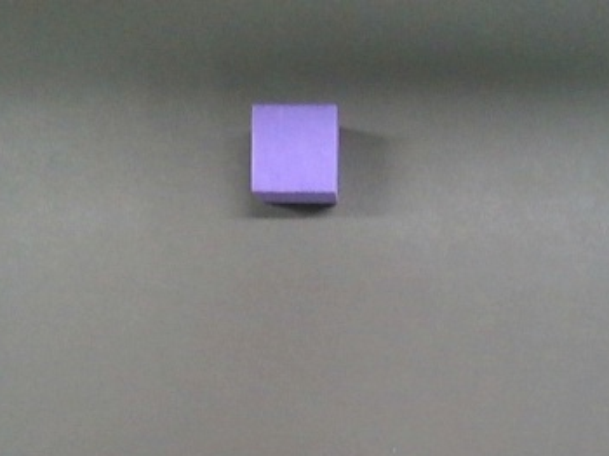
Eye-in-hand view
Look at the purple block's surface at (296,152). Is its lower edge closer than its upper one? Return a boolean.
True
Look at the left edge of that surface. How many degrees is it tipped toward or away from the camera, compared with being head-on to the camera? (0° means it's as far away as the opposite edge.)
3 degrees away from the camera
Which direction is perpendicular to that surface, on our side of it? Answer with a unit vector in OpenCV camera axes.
x=-0.04, y=-0.08, z=-1.00
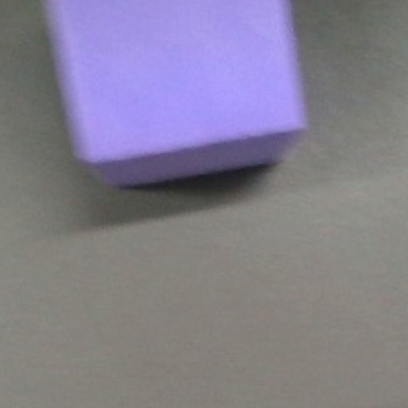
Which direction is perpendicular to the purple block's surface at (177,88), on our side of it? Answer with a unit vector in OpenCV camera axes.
x=0.04, y=-0.06, z=-1.00
